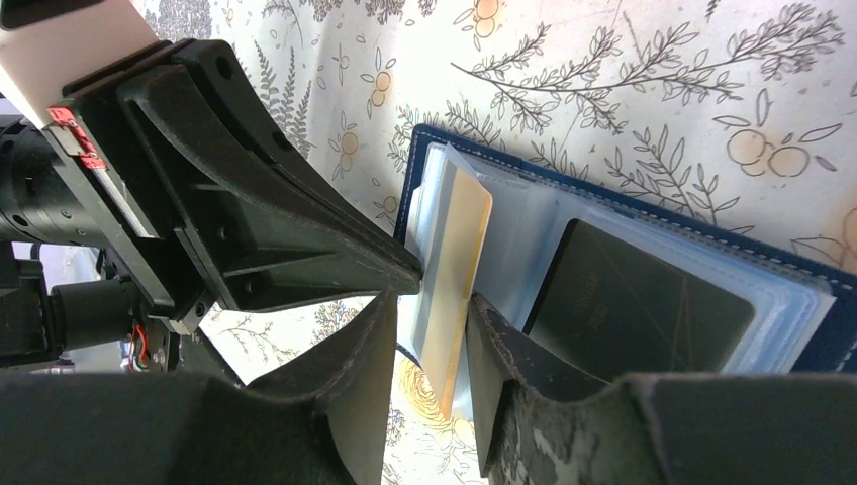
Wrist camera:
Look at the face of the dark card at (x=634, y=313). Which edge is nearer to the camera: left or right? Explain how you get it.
Normal (right, down, forward): x=-0.71, y=0.05, z=-0.70
Result: the right edge
